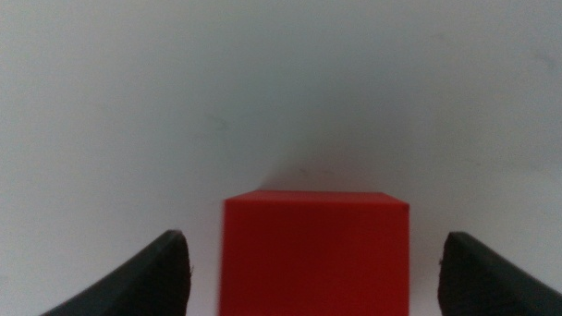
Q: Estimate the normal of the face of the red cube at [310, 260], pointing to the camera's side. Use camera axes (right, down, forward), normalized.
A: (-0.08, -0.05, -1.00)
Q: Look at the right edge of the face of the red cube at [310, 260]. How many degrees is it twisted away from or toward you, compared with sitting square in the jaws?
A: 3° toward
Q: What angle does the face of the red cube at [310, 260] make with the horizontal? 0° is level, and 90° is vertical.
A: 3°
